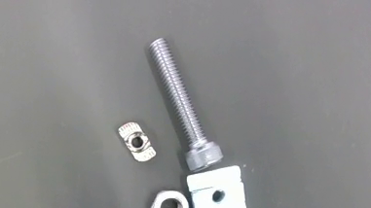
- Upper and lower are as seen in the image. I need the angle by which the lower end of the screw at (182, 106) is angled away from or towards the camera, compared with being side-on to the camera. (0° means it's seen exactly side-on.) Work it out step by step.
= Ends: lower (208, 166); upper (153, 41)
Axis, upper to lower (right, down, forward): x=0.42, y=0.89, z=-0.18
Result: towards by 11°
